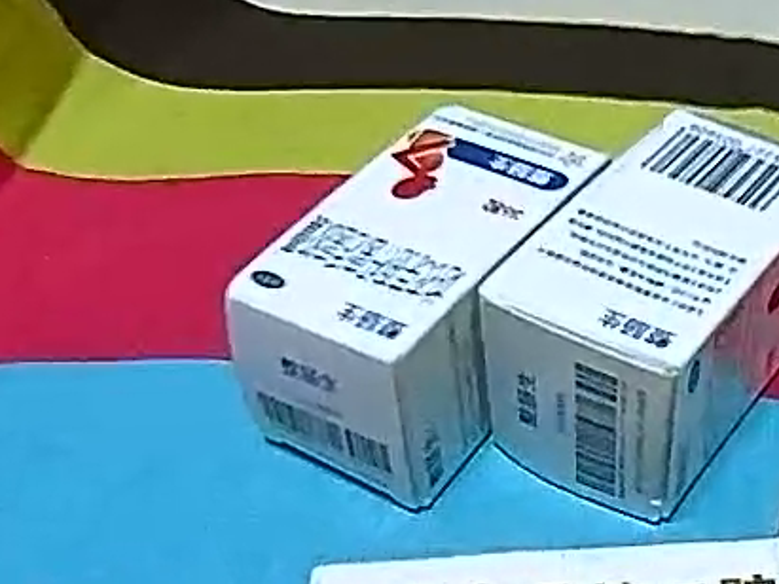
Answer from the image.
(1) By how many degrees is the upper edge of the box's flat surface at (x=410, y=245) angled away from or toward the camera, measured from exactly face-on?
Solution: 51° away
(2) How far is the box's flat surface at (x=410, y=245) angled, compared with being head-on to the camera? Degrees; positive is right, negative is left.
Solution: -9
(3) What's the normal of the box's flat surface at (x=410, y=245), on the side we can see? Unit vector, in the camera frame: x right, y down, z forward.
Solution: (-0.12, -0.75, -0.65)
